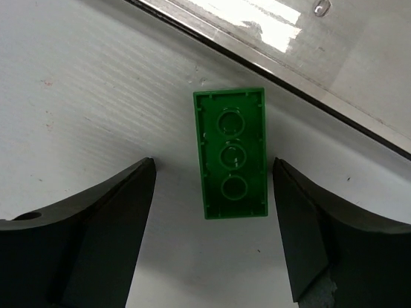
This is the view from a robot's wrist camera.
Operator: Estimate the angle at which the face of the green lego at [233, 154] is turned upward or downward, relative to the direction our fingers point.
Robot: up by 37 degrees
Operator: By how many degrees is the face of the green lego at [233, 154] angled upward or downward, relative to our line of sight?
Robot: down by 18 degrees
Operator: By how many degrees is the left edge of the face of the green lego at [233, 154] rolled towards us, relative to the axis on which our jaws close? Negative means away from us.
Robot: 0
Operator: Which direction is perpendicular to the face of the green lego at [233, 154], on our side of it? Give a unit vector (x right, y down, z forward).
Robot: (-0.06, 0.30, -0.95)
